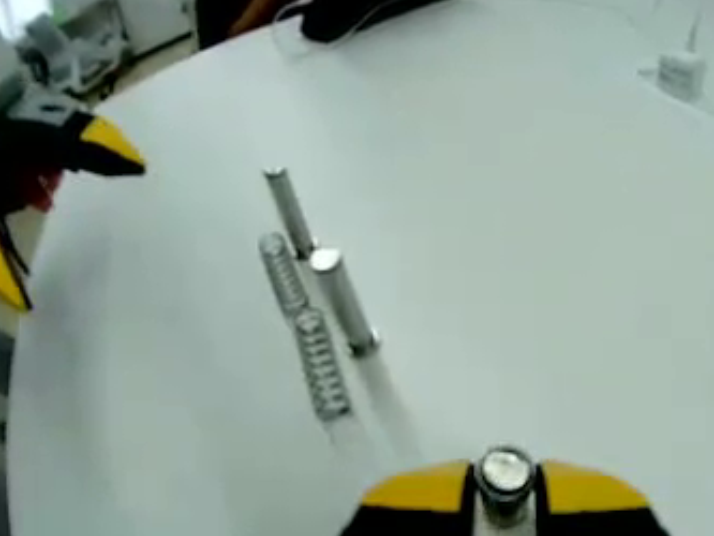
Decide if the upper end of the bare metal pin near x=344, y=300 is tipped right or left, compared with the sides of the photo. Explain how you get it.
Ends: upper x=321, y=247; lower x=368, y=353
Result: Left

